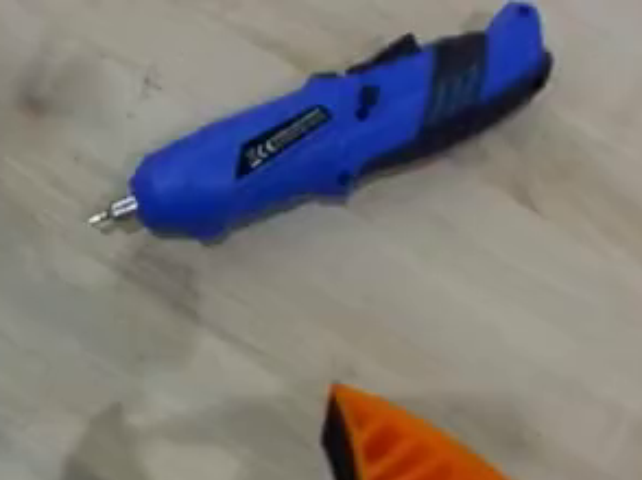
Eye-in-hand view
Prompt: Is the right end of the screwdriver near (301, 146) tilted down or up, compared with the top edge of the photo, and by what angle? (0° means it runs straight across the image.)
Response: 21° up

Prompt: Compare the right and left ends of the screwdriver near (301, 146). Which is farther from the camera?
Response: right

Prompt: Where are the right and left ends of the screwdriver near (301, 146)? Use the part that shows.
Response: (550, 52) and (91, 226)

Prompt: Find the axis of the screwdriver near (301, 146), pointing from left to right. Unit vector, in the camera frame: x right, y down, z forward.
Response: [0.91, -0.33, 0.24]

